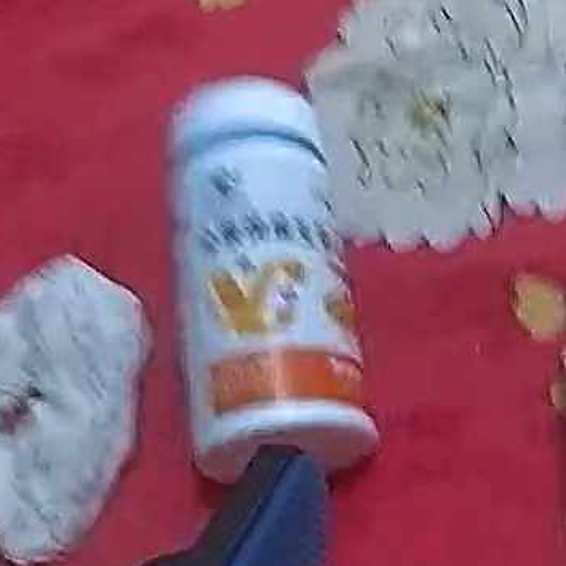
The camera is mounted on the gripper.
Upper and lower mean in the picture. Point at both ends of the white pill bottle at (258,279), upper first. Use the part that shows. (229,79) and (298,477)
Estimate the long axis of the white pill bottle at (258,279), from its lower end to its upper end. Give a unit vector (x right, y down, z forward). x=-0.16, y=-0.86, z=0.48
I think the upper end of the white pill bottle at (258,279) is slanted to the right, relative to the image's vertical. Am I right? No.
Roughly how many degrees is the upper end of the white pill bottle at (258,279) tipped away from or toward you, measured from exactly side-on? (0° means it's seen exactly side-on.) Away by 31°.
